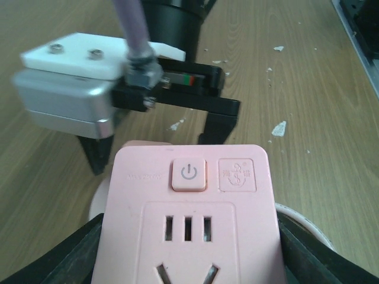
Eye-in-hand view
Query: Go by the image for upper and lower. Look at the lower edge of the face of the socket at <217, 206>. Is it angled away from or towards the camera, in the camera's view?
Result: towards the camera
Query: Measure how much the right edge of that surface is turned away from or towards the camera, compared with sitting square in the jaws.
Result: 2 degrees towards the camera
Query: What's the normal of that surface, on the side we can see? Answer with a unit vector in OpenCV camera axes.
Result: [-0.05, -0.50, -0.86]
